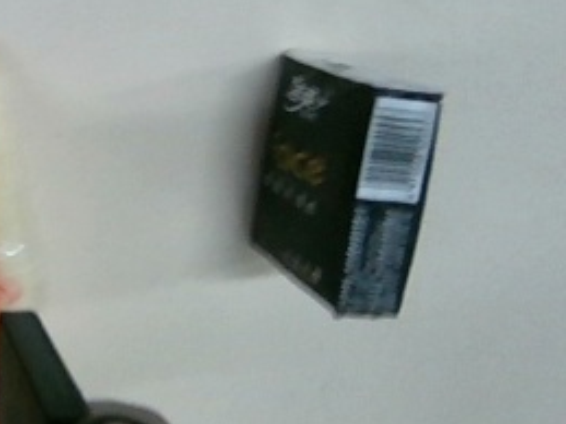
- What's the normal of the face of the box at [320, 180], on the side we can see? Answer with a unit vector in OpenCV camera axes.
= (-0.82, -0.01, -0.57)
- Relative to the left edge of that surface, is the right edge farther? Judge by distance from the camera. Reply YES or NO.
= NO
